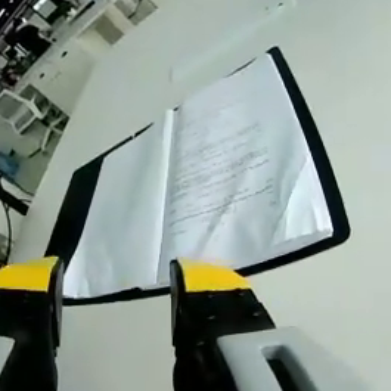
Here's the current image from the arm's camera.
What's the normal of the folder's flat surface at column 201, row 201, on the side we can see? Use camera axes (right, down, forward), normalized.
[-0.59, -0.49, -0.64]
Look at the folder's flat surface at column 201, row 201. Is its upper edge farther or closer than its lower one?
farther
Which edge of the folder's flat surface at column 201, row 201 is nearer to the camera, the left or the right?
right
